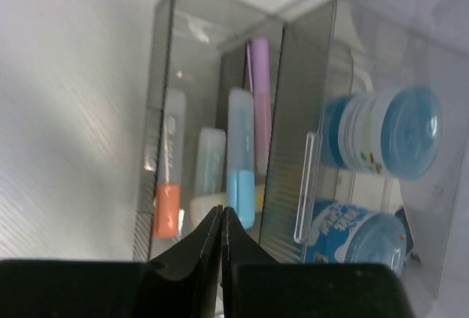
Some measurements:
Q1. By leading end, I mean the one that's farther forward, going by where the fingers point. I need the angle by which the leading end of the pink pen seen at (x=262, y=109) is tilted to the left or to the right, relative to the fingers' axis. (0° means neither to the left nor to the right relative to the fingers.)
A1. left by 2 degrees

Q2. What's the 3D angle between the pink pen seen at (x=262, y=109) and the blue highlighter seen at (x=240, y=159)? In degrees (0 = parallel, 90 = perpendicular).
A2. 10 degrees

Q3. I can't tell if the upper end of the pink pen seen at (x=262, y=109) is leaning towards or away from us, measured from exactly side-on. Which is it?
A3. away

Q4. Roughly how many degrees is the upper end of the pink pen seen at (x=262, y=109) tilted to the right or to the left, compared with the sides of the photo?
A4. left by 2 degrees

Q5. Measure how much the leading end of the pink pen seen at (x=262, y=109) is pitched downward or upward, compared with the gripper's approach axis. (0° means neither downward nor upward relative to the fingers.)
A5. up by 35 degrees

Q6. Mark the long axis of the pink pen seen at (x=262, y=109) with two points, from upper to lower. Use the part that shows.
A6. (x=260, y=36) and (x=263, y=174)

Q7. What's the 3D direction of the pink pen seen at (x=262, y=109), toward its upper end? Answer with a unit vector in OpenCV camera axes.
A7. [-0.02, -0.99, 0.15]

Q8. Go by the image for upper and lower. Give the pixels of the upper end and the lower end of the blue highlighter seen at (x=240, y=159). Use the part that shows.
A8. (x=239, y=88) and (x=241, y=229)

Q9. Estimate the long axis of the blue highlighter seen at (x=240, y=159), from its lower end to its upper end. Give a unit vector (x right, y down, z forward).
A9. [0.00, -0.94, 0.33]

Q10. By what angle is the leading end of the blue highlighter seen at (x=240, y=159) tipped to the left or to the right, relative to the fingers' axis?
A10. left by 1 degree

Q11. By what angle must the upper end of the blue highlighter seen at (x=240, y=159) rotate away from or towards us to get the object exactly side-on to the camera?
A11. turn it towards us by 20 degrees

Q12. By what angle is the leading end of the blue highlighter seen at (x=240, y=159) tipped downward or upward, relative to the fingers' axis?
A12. up by 24 degrees

